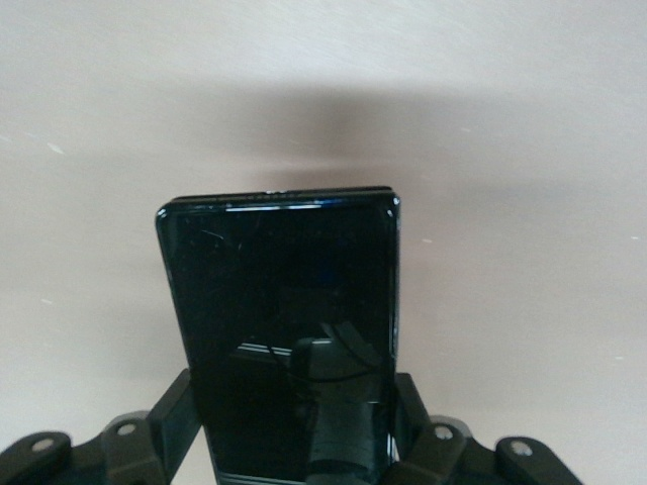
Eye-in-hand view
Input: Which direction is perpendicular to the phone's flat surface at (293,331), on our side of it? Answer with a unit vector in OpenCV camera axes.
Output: (-0.06, 0.35, -0.93)
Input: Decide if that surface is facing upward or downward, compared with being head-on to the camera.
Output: downward
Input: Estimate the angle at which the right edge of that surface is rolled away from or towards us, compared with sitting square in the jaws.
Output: 4 deg towards us
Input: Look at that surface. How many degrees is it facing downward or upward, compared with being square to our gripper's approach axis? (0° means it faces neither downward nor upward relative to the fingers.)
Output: 14 deg downward
